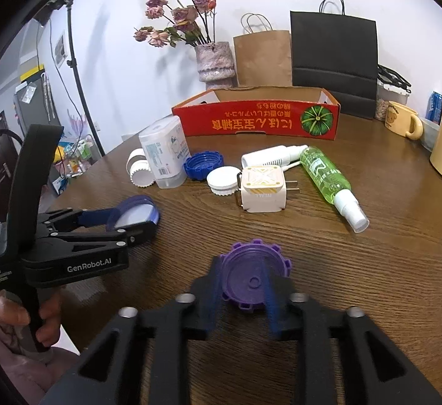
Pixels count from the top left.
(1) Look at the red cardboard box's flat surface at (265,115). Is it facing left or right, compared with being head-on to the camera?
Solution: Left.
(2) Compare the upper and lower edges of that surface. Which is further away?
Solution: Lower.
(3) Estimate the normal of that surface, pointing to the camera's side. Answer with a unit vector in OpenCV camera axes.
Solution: (-0.31, 0.70, -0.64)
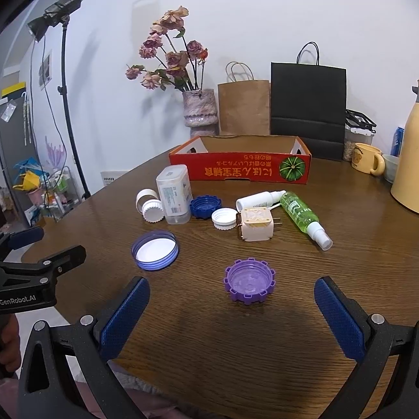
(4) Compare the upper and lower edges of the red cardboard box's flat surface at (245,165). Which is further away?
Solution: Lower.
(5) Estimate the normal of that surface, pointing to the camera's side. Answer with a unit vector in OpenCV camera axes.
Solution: (-0.25, 0.57, -0.79)
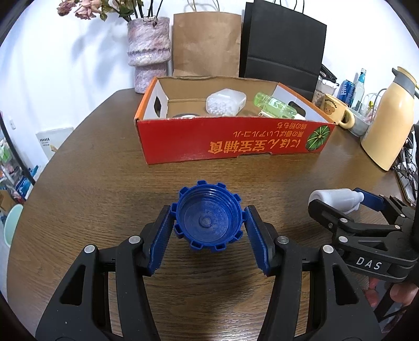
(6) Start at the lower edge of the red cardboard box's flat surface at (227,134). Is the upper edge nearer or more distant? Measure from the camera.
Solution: Nearer.
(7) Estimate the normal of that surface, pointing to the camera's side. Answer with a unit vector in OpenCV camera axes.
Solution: (0.19, 0.75, -0.63)
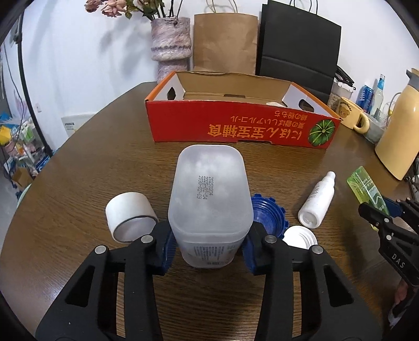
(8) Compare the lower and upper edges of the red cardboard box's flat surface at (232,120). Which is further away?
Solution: Lower.
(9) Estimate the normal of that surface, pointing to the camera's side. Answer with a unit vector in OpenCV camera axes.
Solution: (0.02, 0.75, -0.66)
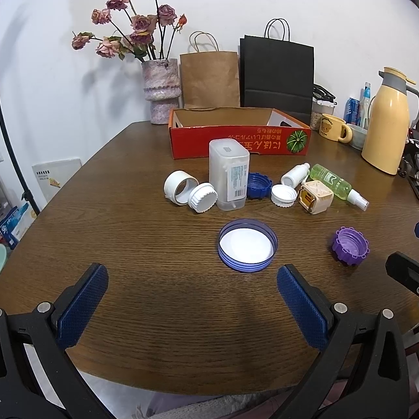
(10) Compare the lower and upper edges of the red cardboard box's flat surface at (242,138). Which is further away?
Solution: Lower.
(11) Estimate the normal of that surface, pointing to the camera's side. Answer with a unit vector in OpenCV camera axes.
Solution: (0.14, 0.67, -0.72)
